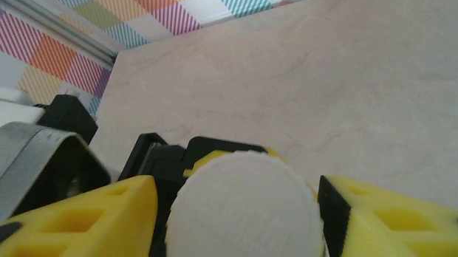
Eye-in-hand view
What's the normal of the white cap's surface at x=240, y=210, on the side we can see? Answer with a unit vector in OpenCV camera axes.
[-0.19, -0.51, -0.84]
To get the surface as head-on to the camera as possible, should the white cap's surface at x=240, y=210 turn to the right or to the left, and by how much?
turn it 9° right
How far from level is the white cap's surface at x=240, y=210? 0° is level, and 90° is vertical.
23°
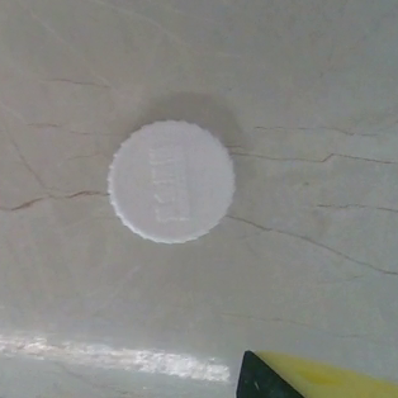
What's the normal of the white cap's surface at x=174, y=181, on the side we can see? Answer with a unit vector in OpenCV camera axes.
[0.06, 0.09, -0.99]
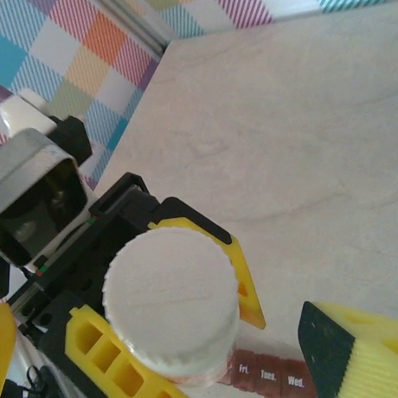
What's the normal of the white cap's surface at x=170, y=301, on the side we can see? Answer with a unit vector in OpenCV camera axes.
[-0.01, -0.55, -0.84]
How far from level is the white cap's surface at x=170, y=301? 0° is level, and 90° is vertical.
37°
